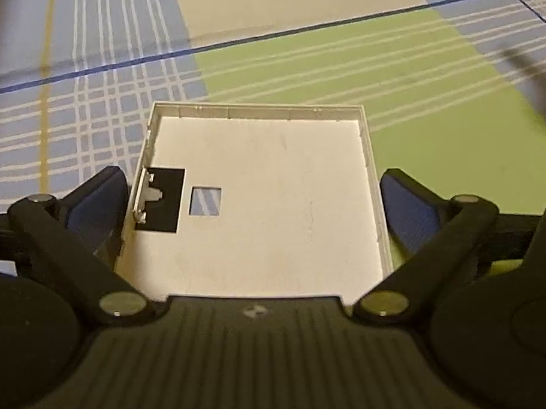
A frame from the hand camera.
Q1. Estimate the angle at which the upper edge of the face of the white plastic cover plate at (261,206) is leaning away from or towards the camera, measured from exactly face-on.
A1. away from the camera by 29°

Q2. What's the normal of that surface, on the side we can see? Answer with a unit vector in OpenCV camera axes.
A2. [0.02, -0.49, -0.87]

